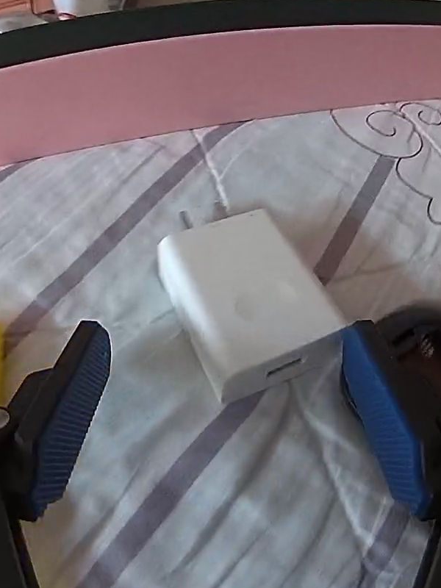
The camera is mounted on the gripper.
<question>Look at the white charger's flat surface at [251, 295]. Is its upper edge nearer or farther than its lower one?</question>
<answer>Farther</answer>
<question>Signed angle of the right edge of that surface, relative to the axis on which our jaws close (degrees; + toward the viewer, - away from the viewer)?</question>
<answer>-2</answer>
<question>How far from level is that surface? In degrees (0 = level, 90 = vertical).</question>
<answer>3 deg</answer>
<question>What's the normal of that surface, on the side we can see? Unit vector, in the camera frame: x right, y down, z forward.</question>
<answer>(0.05, -0.54, -0.84)</answer>
